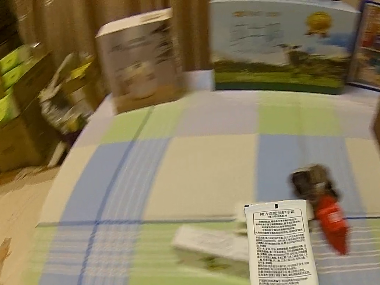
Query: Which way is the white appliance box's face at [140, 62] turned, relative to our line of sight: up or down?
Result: down
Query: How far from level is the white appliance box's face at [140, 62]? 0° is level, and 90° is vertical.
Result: 90 deg
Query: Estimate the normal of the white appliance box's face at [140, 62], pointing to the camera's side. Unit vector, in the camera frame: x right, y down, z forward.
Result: x=0.10, y=0.59, z=-0.80
